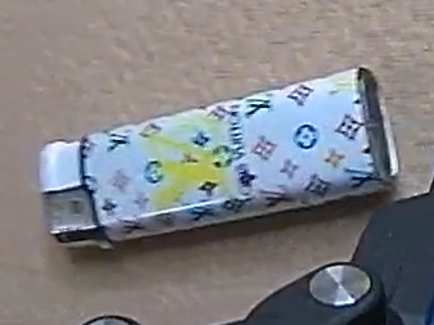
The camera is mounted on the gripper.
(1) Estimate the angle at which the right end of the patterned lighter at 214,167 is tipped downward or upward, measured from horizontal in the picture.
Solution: 13 deg up
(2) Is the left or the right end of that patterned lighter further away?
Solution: left
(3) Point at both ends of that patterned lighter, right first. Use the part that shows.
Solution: 388,124 and 42,204
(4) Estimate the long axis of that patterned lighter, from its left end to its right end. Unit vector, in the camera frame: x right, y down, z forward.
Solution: x=0.83, y=-0.21, z=-0.52
